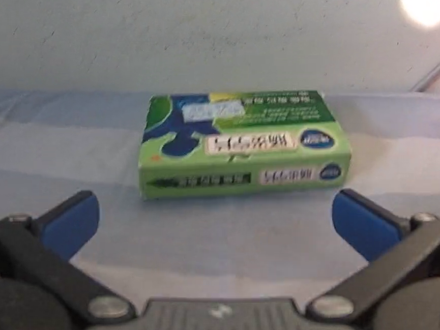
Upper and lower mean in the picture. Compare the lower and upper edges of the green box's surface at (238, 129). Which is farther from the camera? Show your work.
Normal (right, down, forward): x=-0.04, y=-0.73, z=-0.68
Result: Upper.
